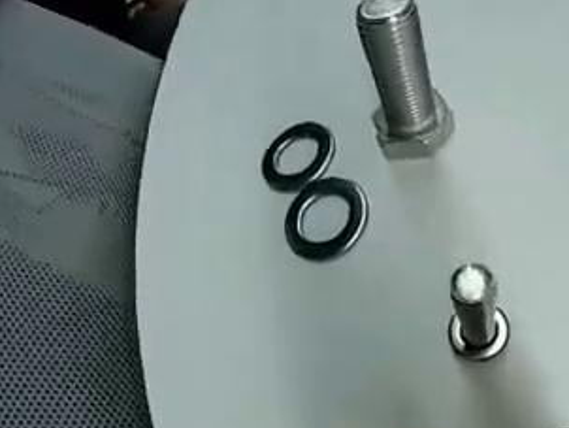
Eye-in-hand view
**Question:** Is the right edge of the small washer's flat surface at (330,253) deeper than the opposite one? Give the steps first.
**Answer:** Normal (right, down, forward): (-0.46, -0.44, -0.77)
Result: nope

